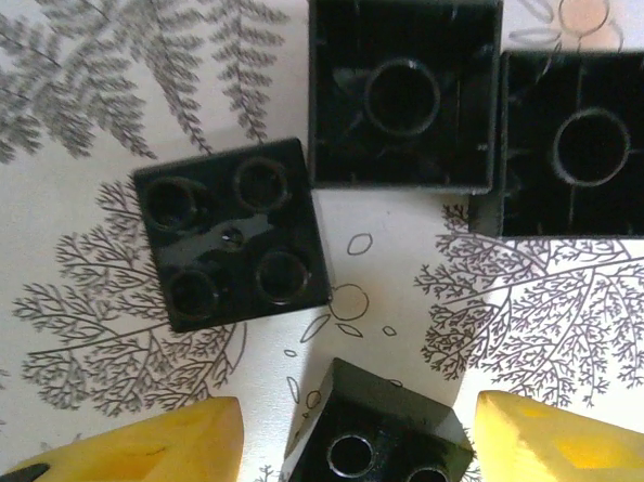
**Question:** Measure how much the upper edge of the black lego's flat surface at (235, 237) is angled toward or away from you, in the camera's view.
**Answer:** toward by 5 degrees

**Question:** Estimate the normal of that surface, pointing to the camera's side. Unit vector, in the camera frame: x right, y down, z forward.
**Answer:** [-0.02, 0.09, -1.00]

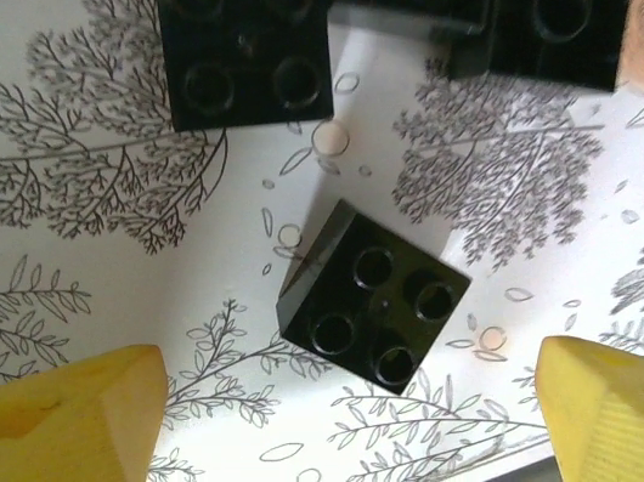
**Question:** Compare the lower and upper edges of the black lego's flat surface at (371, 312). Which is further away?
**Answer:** lower

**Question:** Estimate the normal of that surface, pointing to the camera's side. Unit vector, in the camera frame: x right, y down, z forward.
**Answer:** [0.13, 0.24, -0.96]

